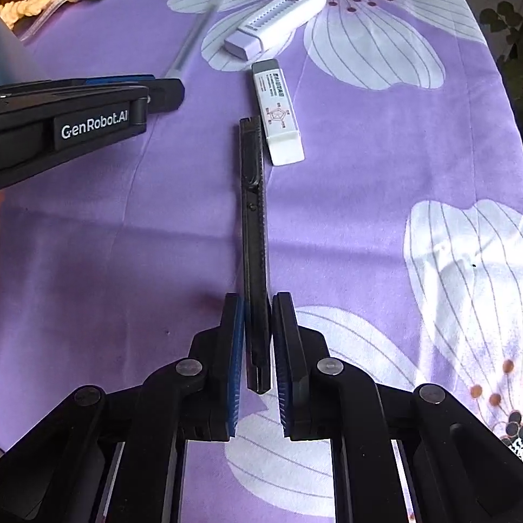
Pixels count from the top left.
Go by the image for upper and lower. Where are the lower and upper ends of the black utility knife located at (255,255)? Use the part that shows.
(260,394) and (249,116)
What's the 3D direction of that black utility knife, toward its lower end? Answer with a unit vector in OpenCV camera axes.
(0.04, 0.97, -0.24)
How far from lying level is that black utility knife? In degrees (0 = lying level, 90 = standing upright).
0 degrees
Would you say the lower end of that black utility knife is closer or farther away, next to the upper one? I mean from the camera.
closer
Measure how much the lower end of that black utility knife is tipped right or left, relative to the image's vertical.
2 degrees right
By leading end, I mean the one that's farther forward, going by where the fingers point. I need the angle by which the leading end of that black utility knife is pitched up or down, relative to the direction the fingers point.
53 degrees up
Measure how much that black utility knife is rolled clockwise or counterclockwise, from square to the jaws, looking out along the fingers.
3 degrees counterclockwise
